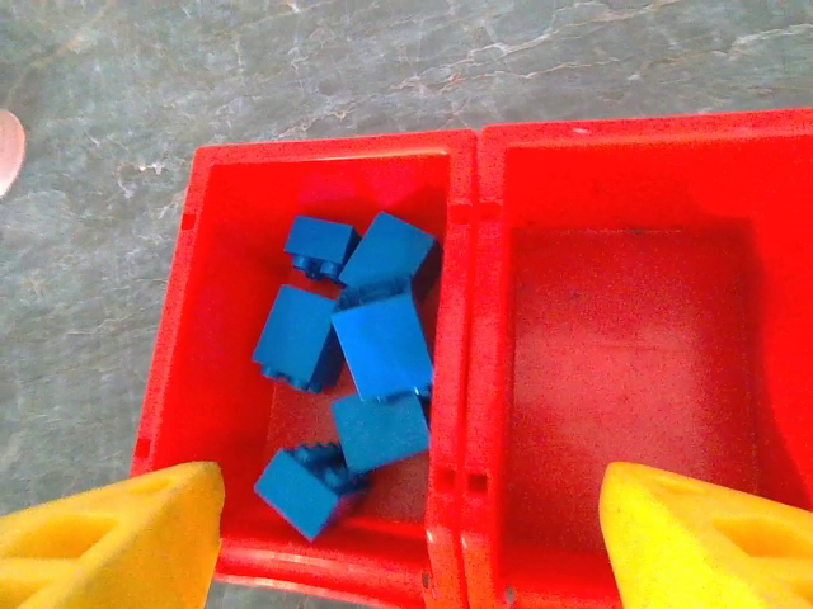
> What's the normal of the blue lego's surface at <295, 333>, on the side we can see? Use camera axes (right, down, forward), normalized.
[-0.26, -0.20, -0.94]
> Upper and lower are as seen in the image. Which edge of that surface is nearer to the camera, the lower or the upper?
Lower.
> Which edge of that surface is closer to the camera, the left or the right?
Right.
